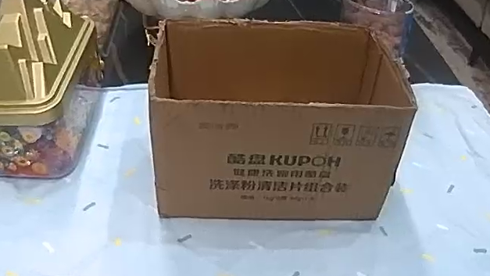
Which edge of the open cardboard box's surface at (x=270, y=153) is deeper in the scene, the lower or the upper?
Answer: The lower edge.
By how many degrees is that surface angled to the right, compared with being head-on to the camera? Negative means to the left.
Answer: 5
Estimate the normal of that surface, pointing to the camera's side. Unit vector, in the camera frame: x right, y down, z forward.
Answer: [0.02, 0.66, -0.75]
